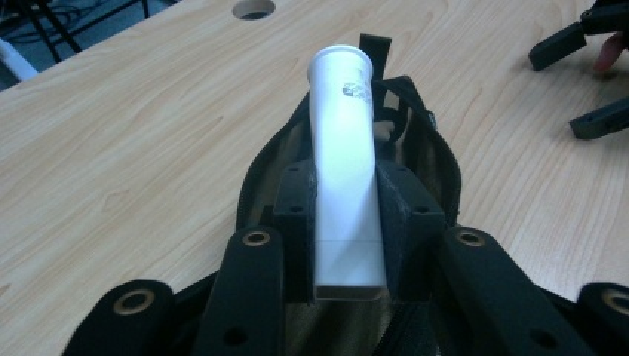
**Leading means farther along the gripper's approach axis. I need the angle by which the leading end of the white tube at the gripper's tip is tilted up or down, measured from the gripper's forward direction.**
Up by 44 degrees

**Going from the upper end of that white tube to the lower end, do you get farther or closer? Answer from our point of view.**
Closer

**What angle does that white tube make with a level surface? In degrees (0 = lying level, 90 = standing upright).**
7 degrees

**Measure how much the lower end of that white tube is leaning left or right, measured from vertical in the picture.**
Right by 3 degrees

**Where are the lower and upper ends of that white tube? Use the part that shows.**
x=351, y=300 and x=340, y=45

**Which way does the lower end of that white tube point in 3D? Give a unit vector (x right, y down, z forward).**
x=-0.01, y=0.88, z=-0.47

